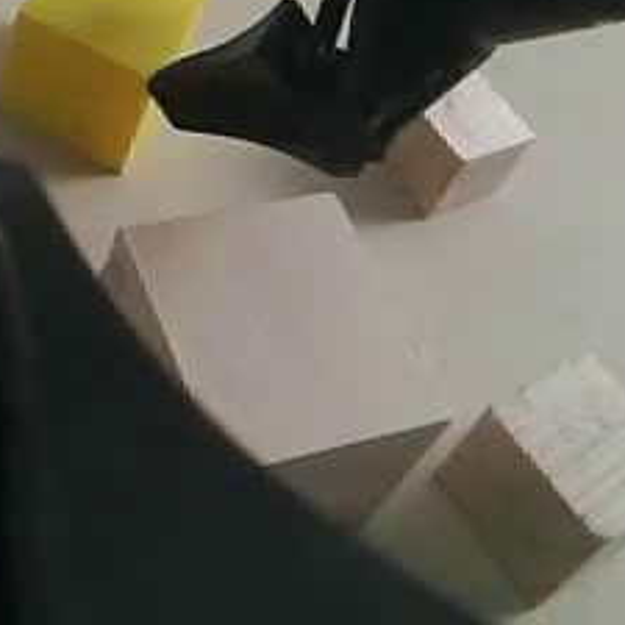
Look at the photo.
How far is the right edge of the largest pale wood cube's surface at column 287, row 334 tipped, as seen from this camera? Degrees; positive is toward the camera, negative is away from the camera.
-22
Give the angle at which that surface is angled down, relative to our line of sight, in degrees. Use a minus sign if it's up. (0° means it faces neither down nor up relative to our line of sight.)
-33
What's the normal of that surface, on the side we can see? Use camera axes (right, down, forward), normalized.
(0.33, -0.52, -0.79)
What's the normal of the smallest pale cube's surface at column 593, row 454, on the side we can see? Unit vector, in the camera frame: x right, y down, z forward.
(0.33, -0.53, -0.78)
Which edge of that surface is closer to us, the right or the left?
Left.
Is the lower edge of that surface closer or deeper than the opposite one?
Closer.
